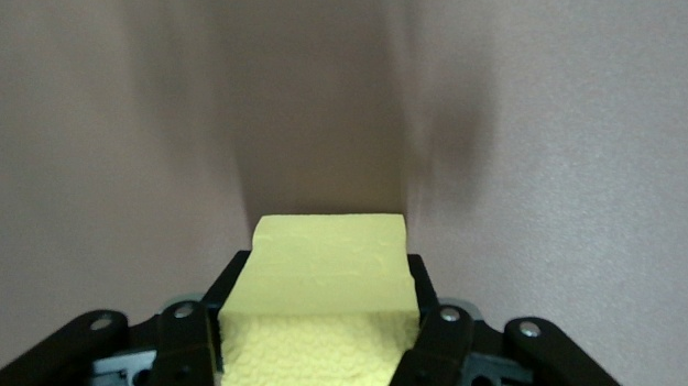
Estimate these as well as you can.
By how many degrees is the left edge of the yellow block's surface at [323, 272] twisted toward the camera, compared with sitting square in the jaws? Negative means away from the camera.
0
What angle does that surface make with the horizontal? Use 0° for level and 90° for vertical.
90 degrees.
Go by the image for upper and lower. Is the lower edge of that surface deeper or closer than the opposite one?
Closer.
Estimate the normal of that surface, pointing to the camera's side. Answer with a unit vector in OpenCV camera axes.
x=-0.03, y=-0.93, z=-0.37
